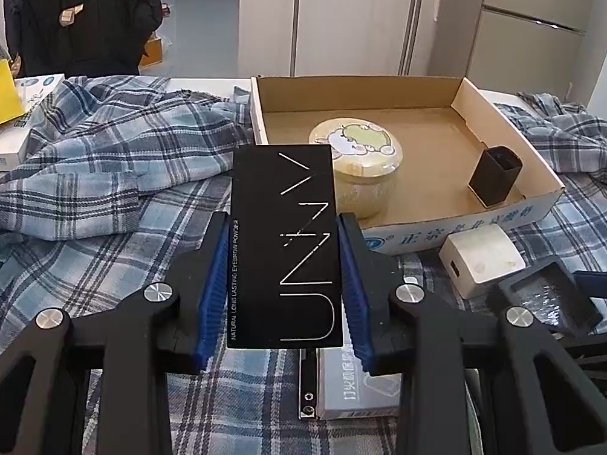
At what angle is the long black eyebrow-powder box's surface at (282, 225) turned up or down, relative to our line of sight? 15° up
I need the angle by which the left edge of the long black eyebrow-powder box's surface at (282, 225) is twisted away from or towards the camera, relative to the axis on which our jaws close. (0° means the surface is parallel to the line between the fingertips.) 2° away from the camera
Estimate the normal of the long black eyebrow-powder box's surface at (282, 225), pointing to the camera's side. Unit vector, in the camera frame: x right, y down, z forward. x=0.04, y=-0.25, z=-0.97
